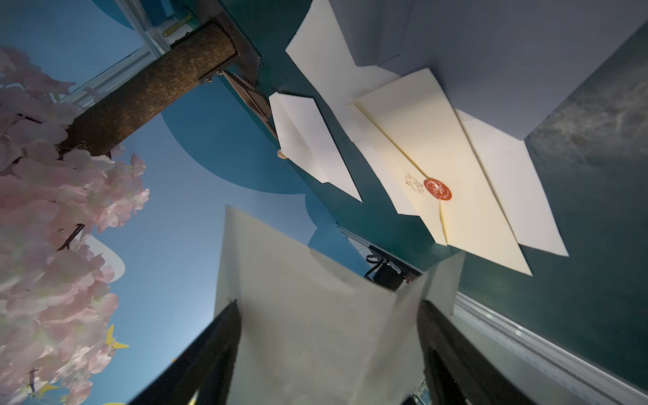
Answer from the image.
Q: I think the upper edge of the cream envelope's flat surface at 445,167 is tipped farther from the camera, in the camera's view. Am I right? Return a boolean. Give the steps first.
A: Normal (right, down, forward): x=-0.68, y=0.71, z=-0.20
Result: false
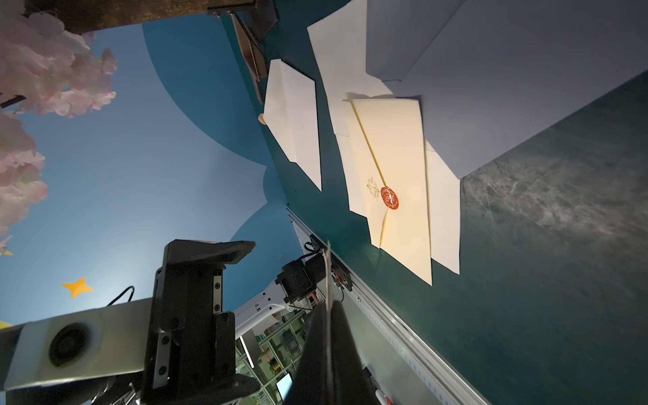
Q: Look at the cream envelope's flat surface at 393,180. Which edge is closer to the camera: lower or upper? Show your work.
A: Normal (right, down, forward): x=-0.82, y=0.46, z=-0.34
Result: upper
